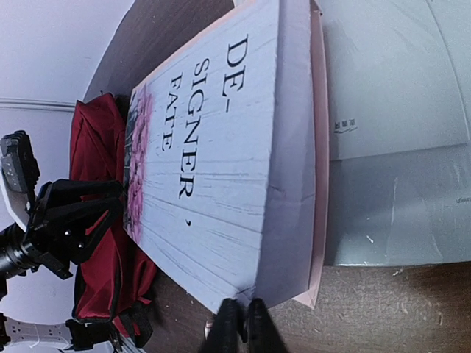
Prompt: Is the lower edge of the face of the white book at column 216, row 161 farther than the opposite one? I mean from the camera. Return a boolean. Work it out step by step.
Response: Normal (right, down, forward): [-0.77, -0.07, -0.63]
Result: false

